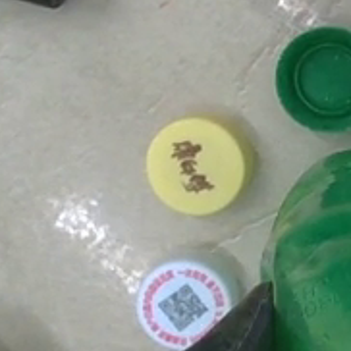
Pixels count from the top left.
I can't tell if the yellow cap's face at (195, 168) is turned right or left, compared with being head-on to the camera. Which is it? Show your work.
Normal (right, down, forward): (-0.24, 0.12, -0.96)
Result: left
